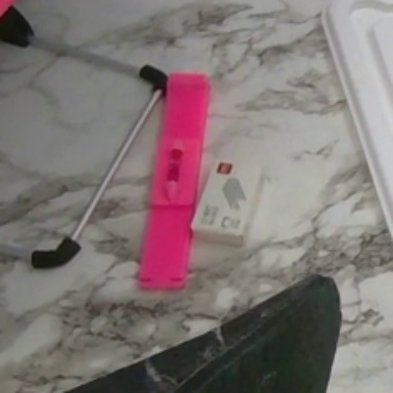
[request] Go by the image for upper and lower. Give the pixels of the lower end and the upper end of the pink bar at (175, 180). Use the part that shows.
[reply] (161, 289) and (191, 72)
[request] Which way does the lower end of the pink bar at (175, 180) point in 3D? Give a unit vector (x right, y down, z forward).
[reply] (-0.10, 0.88, -0.47)
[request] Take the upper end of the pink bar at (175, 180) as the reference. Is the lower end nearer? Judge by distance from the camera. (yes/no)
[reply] Yes.
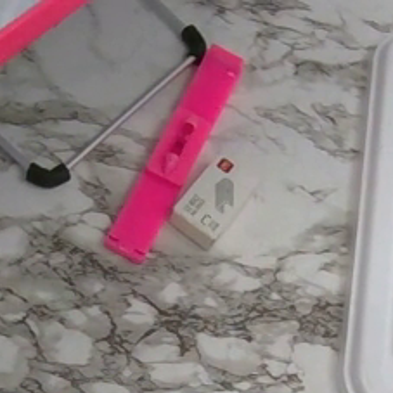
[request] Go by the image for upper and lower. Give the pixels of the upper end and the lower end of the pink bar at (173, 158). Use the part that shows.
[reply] (229, 52) and (122, 256)
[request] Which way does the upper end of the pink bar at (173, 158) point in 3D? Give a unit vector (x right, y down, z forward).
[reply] (0.39, -0.75, 0.53)
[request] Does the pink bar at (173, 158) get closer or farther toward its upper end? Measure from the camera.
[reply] Farther.
